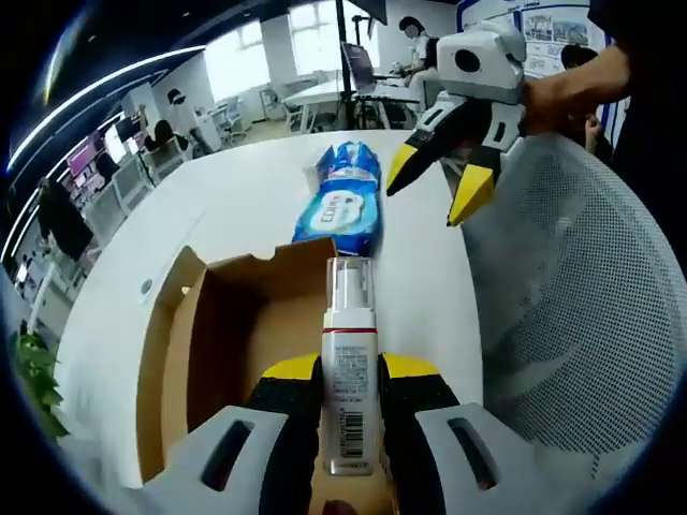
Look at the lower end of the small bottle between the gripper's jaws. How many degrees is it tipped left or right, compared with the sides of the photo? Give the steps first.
Ends: lower (350, 475); upper (350, 258)
Result: 0 degrees.

